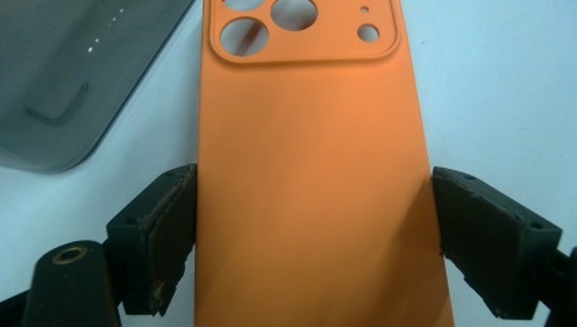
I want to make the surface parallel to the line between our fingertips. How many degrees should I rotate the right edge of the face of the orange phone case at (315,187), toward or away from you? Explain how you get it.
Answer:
Normal (right, down, forward): [0.02, -0.22, -0.97]
Line between the fingertips: [1.00, 0.00, 0.00]
Result: turn it 1 degree toward me
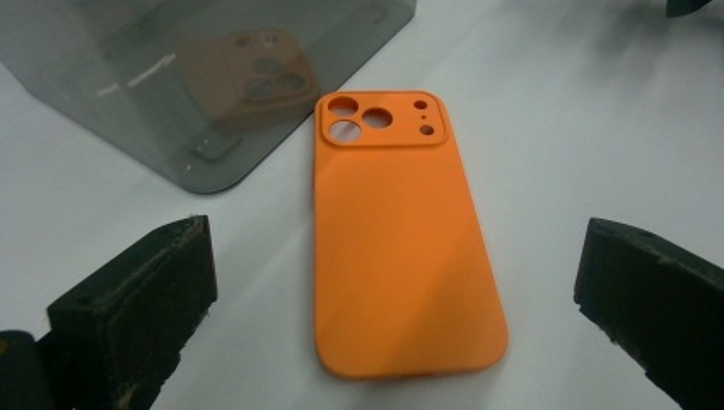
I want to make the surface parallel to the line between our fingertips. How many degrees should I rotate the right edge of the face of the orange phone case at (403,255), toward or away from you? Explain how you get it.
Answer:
Normal (right, down, forward): [0.05, -0.53, -0.84]
Line between the fingertips: [1.00, 0.00, 0.00]
Result: turn it 3 degrees toward me
